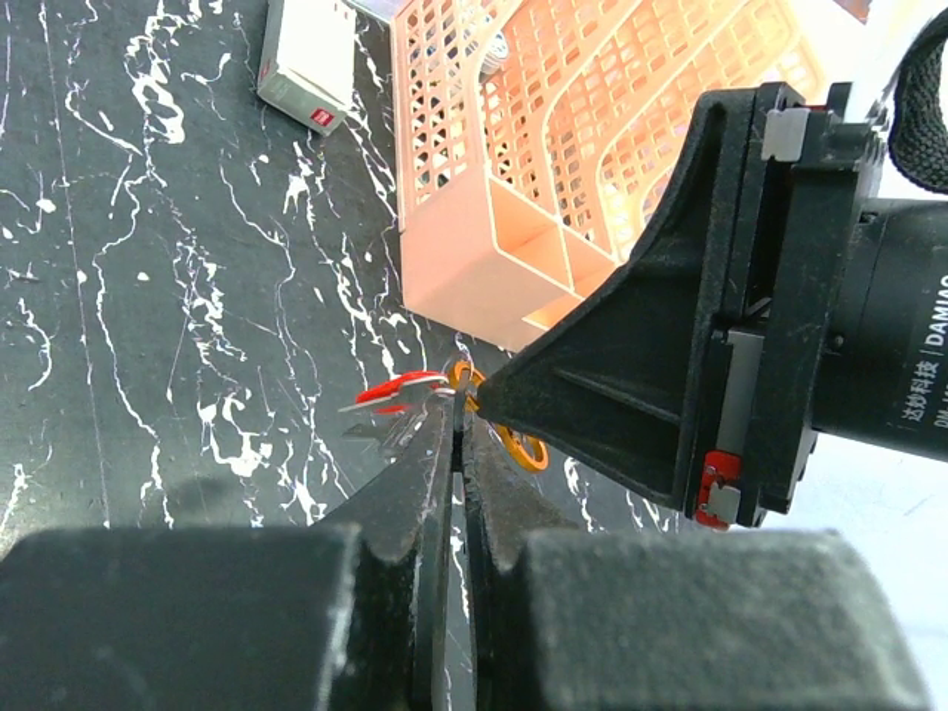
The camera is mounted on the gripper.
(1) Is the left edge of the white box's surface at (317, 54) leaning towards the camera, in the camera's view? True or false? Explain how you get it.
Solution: Normal (right, down, forward): x=0.70, y=-0.37, z=-0.61
Result: true
